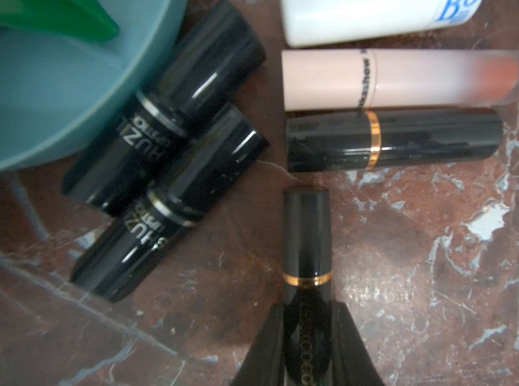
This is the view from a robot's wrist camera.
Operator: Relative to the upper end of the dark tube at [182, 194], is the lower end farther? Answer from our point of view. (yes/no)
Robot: Yes
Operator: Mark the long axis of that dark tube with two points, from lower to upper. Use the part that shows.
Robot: [89, 291] and [250, 123]
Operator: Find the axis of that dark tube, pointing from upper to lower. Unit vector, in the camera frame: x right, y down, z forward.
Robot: x=-0.70, y=0.70, z=0.15
